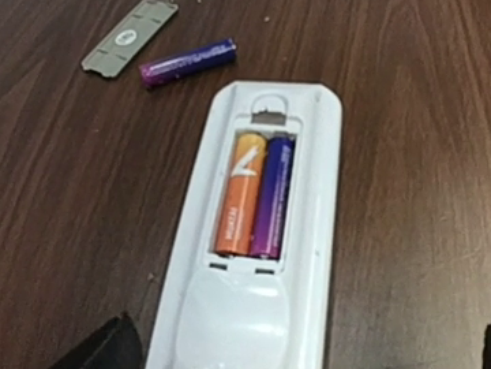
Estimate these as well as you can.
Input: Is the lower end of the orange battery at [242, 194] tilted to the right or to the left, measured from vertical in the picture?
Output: to the left
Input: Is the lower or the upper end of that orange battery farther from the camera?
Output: the upper end
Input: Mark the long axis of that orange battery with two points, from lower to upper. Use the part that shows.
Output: [229, 254] and [255, 133]
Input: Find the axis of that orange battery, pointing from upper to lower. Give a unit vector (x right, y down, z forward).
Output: (-0.19, 0.86, -0.47)
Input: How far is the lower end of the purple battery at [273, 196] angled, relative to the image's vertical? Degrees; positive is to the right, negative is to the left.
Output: -9
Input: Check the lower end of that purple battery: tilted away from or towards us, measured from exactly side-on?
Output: towards us
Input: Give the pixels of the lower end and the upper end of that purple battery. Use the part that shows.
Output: [264, 258] and [283, 134]
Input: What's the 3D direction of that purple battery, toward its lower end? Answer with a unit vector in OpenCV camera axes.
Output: (-0.17, 0.86, -0.48)
